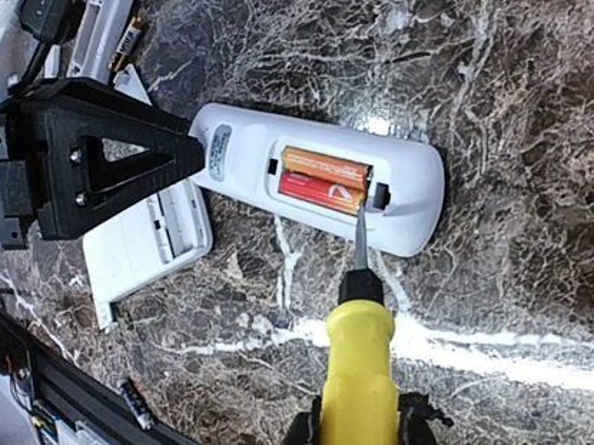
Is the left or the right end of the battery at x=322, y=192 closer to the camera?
the right end
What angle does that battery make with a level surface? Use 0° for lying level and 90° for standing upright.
4 deg
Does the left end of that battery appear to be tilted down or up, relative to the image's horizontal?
up
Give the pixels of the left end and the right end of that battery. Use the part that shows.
x=280, y=181 and x=364, y=204
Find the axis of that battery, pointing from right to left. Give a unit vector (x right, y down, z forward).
(-0.72, -0.24, 0.65)
